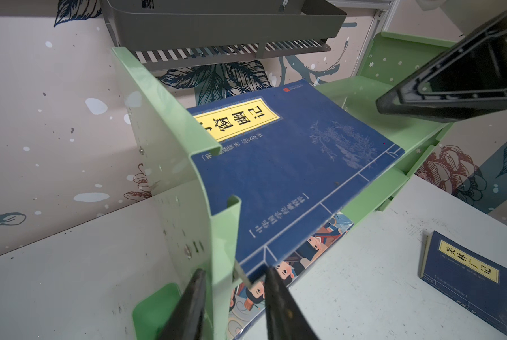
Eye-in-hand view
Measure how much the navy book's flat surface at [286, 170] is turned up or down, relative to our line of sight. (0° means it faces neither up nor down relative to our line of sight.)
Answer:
43° up
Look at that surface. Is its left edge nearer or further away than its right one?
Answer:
nearer
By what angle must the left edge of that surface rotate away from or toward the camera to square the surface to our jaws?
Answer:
turn it 6° away from the camera
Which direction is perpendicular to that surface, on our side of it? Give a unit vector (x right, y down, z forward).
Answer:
(0.18, -0.65, -0.73)
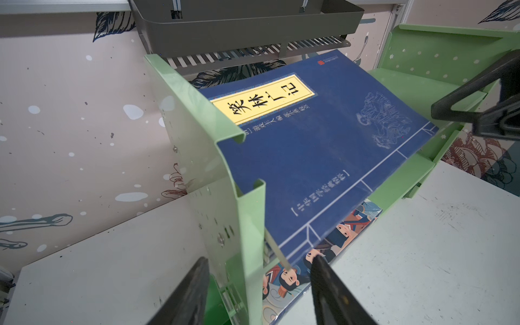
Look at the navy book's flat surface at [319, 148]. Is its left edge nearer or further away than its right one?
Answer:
nearer
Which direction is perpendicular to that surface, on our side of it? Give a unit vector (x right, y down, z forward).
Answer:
(0.12, -0.55, -0.82)
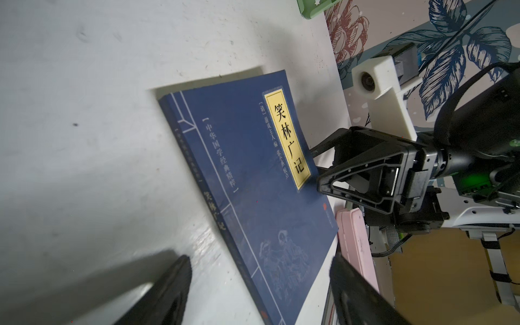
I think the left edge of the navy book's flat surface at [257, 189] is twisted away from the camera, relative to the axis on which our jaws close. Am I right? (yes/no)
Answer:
no
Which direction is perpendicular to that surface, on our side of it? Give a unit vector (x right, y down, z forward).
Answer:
(0.75, -0.12, -0.66)
